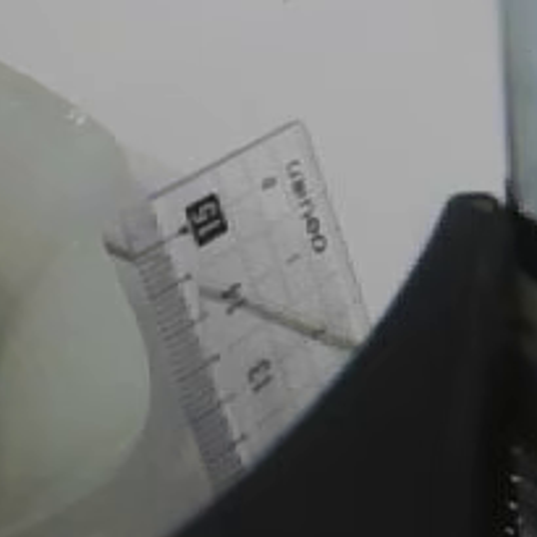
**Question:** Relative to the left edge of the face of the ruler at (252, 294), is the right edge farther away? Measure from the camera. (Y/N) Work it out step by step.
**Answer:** Normal (right, down, forward): x=0.69, y=-0.03, z=-0.73
Result: Y

